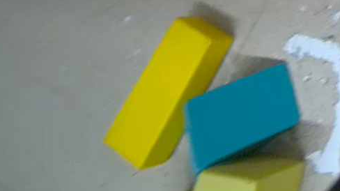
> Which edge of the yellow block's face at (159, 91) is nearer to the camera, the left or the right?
right
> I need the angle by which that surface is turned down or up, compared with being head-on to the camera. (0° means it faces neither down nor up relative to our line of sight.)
1 degree up
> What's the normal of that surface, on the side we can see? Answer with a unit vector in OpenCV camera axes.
[-0.75, -0.01, -0.67]
